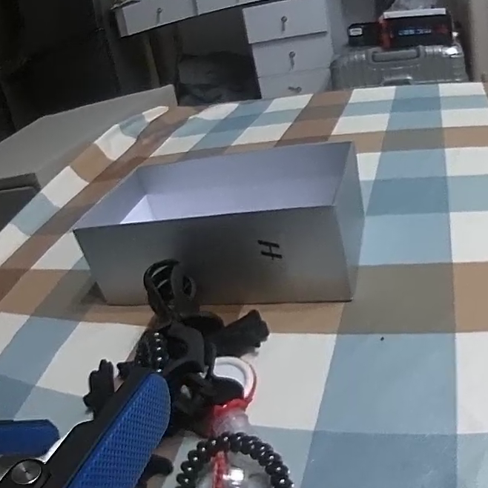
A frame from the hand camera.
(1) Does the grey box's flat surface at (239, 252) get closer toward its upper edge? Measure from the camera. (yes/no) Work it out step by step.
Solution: Normal (right, down, forward): [-0.31, 0.55, -0.78]
Result: yes
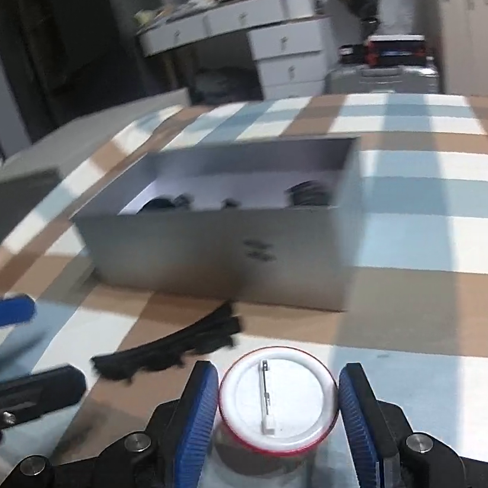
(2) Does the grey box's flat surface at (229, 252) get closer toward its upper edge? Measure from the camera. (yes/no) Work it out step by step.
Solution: Normal (right, down, forward): [-0.36, 0.59, -0.73]
Result: yes
